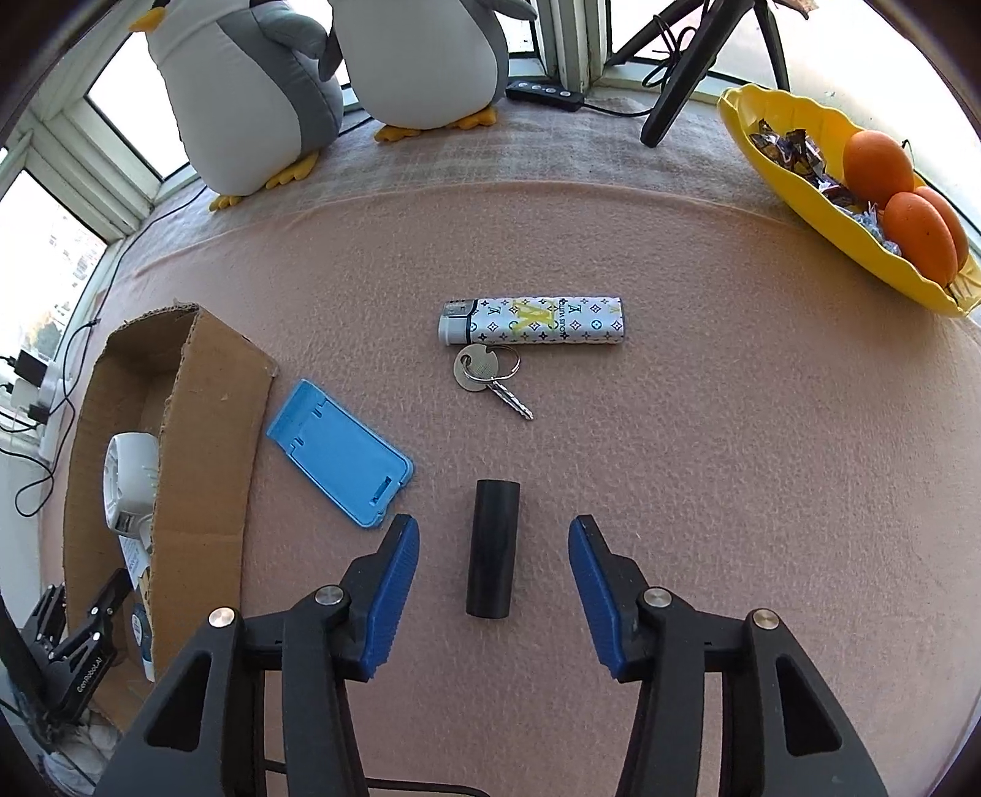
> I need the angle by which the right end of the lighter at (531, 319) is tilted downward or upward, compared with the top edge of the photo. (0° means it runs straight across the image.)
0 degrees
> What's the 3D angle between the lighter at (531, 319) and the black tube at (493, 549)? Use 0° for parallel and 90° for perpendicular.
90 degrees
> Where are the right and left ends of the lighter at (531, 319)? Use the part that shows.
(625, 321) and (438, 322)
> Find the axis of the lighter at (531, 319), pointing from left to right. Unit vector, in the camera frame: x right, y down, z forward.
x=0.98, y=0.01, z=-0.19
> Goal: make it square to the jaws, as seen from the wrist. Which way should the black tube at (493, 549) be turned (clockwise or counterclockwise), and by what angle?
turn it CCW by 5 degrees
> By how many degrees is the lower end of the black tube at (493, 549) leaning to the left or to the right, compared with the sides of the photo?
left by 4 degrees
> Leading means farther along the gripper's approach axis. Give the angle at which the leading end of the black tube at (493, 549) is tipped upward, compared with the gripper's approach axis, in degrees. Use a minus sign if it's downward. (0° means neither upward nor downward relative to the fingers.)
61
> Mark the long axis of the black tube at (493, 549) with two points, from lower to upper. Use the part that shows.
(487, 618) and (498, 480)
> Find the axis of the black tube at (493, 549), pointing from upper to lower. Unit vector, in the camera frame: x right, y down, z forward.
x=-0.07, y=0.95, z=-0.31
